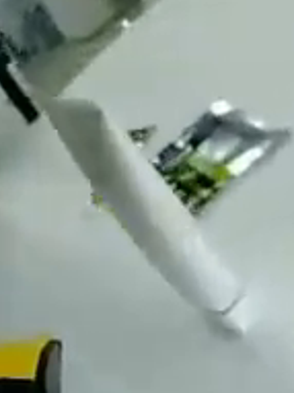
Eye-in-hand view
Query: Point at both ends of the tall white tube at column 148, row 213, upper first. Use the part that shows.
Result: column 59, row 95 and column 245, row 326
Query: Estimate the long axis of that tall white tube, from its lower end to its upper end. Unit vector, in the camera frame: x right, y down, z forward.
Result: [-0.51, -0.66, -0.54]
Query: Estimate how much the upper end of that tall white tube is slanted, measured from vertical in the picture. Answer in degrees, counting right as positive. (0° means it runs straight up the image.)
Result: -39
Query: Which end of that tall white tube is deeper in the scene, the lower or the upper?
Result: the lower end
